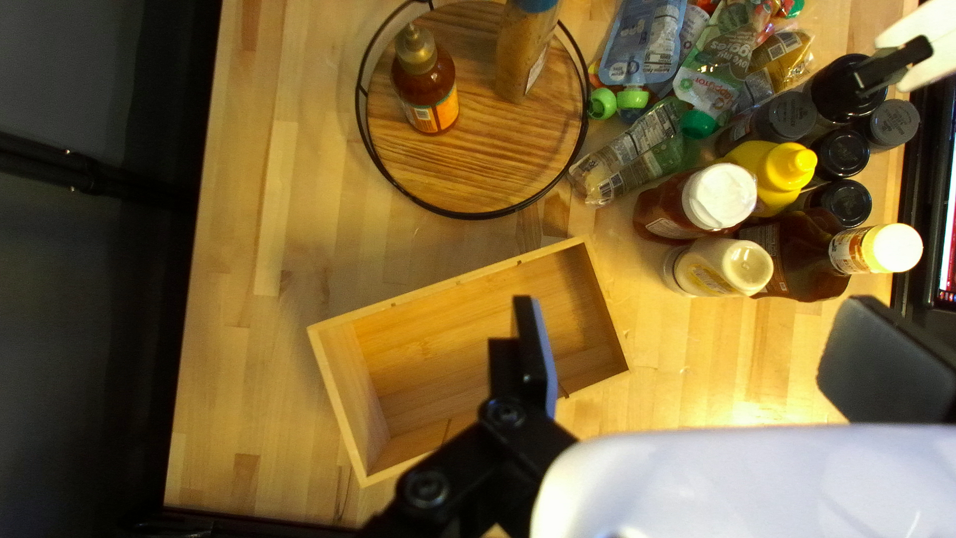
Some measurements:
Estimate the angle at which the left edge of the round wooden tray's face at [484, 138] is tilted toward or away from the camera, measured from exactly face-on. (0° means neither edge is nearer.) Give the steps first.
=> Normal (right, down, forward): x=-0.03, y=-0.03, z=-1.00
Result: away by 1 degree
